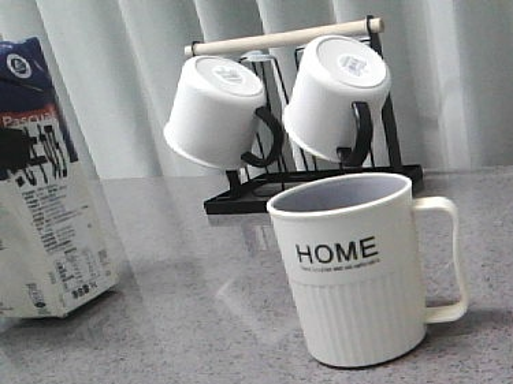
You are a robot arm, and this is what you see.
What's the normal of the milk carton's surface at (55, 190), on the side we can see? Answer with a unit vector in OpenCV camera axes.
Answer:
[0.84, -0.03, -0.54]
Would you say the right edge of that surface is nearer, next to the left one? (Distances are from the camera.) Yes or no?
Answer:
No.
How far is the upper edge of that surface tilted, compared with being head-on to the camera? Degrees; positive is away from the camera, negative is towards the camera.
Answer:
3
